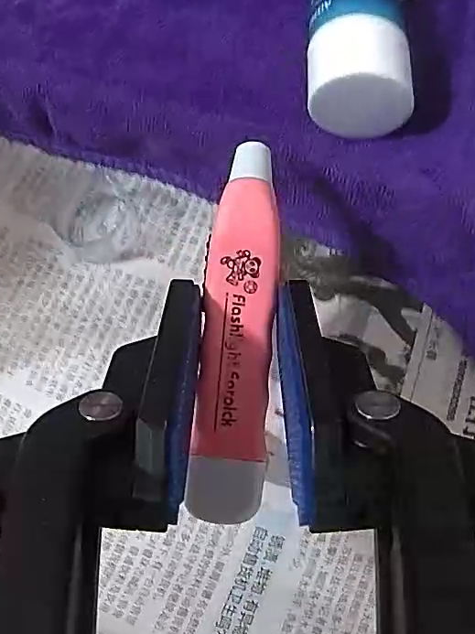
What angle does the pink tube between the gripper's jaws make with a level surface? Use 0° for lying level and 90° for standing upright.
2 deg
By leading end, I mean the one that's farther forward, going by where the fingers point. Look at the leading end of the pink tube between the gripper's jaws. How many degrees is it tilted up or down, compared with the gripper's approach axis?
44 deg up
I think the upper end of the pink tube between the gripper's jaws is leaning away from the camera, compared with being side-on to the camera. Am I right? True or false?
True
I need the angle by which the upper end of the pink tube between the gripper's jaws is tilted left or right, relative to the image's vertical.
4 deg right
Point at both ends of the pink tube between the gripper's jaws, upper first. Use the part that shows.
(251, 142) and (224, 523)
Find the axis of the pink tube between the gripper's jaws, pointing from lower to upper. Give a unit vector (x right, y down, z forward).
(0.07, -0.97, 0.24)
